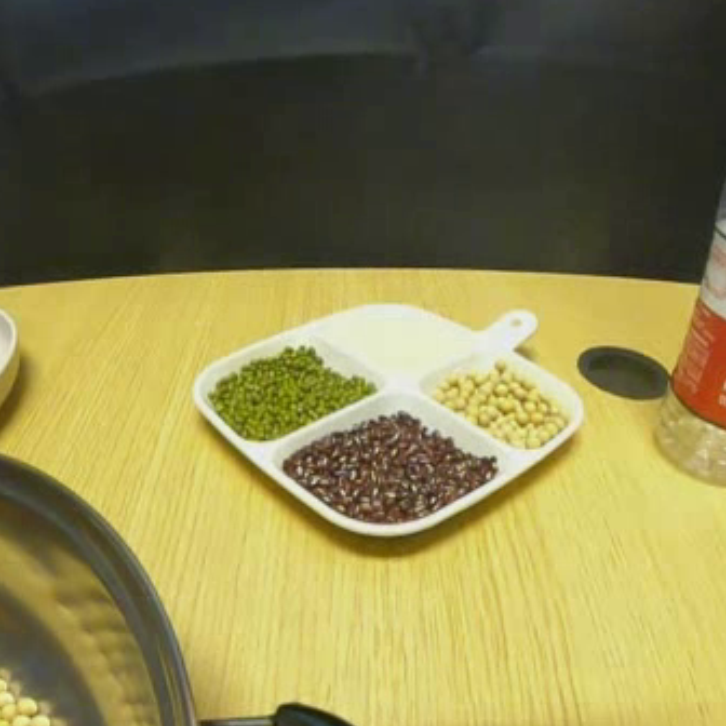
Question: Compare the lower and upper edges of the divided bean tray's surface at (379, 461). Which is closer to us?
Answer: The lower edge.

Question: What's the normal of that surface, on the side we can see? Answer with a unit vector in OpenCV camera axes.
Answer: [-0.01, -0.83, -0.55]

